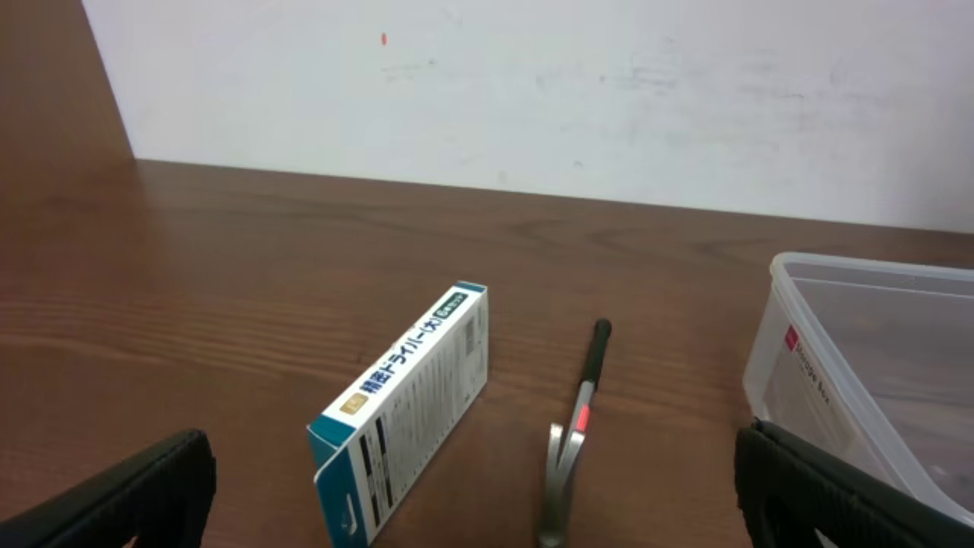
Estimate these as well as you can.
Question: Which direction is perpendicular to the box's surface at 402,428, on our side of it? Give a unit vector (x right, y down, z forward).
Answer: (0.90, 0.22, -0.38)

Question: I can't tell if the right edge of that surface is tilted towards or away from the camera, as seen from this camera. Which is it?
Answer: Away

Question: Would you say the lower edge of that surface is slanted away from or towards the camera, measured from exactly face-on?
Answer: Away

